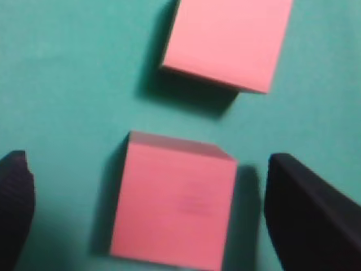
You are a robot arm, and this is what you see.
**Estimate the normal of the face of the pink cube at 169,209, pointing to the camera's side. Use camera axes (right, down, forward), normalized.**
[0.09, 0.12, -0.99]

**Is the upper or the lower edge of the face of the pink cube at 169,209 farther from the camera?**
lower

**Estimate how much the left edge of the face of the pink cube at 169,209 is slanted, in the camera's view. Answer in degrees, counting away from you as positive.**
-4

